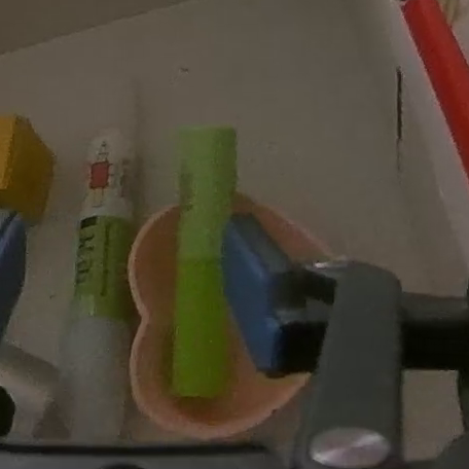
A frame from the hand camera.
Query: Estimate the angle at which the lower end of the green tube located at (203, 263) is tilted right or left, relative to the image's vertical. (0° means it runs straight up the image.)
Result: Left by 3 degrees.
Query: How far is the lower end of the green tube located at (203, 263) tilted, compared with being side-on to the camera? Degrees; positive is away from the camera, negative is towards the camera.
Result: -3
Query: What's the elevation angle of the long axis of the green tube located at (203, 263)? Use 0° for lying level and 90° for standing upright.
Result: 16 degrees.
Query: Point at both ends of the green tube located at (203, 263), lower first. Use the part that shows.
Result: (196, 397) and (208, 127)
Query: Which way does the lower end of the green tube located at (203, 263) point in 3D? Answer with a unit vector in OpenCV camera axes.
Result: [-0.03, 1.00, -0.09]
